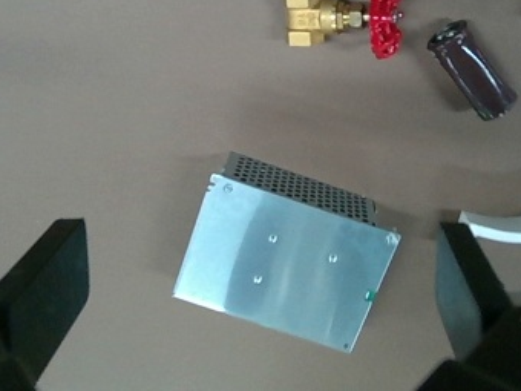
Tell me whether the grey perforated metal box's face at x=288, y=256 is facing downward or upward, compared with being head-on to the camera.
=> Down.
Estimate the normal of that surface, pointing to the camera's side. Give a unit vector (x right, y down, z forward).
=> x=-0.10, y=0.46, z=-0.88
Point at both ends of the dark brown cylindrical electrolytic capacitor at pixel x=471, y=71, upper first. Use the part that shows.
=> x=440, y=30 and x=503, y=114
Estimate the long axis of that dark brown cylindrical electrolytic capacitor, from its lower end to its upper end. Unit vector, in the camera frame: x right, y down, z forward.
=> x=-0.63, y=-0.73, z=-0.27
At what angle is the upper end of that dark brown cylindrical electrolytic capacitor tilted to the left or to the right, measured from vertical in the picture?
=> 37° left.
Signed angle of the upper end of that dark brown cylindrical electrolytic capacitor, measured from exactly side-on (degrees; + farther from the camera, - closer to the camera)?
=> -19
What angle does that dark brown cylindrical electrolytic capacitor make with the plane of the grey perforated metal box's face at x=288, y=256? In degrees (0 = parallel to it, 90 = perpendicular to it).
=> 2°.
